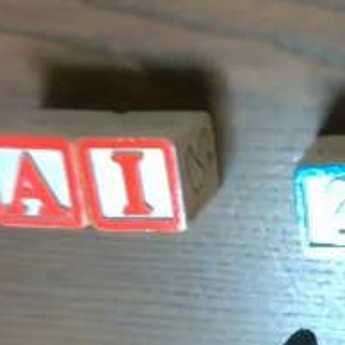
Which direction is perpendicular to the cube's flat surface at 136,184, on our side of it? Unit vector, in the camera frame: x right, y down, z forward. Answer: x=-0.38, y=0.34, z=-0.86
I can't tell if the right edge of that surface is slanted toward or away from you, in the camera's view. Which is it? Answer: toward me
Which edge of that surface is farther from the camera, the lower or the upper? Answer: the lower edge
